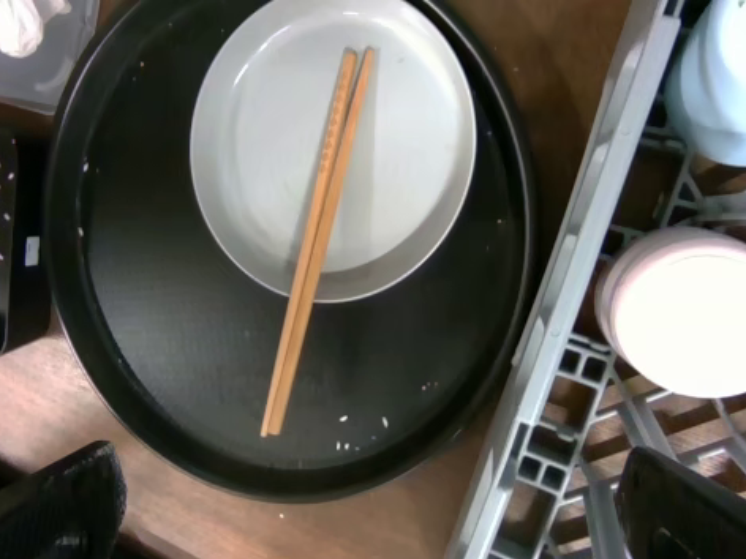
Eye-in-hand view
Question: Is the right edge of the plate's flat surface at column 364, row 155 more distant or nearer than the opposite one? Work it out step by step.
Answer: Normal (right, down, forward): (-0.32, 0.10, -0.94)
Result: Nearer.

